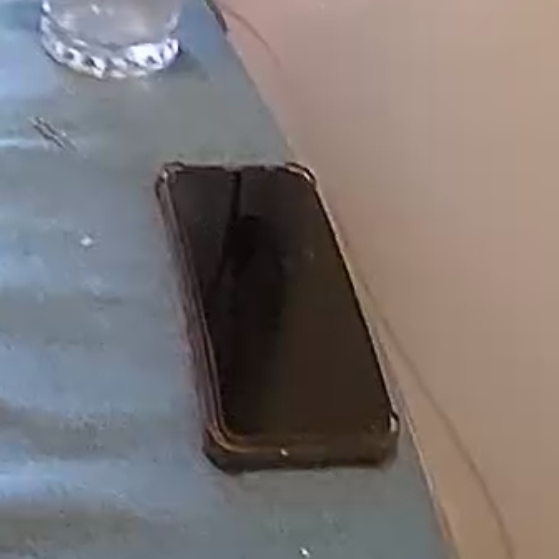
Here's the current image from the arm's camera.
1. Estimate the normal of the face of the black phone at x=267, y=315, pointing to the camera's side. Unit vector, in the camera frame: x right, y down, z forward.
x=0.22, y=-0.75, z=-0.63
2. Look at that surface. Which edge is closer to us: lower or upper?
the lower edge
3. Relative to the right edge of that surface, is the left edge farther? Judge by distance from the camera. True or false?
false
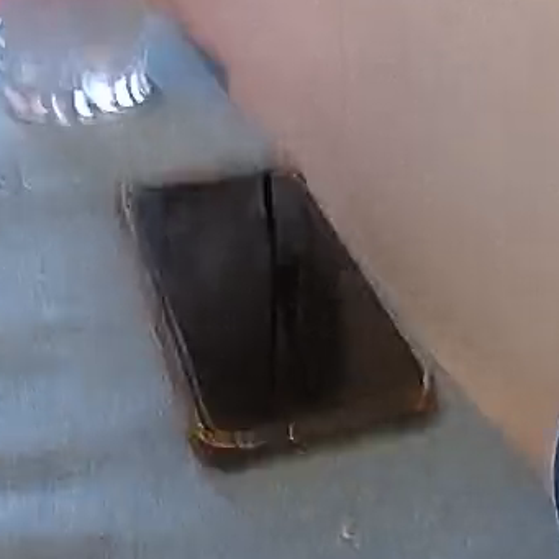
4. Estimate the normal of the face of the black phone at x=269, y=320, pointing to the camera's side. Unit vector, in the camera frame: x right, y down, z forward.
x=0.00, y=-0.81, z=-0.59
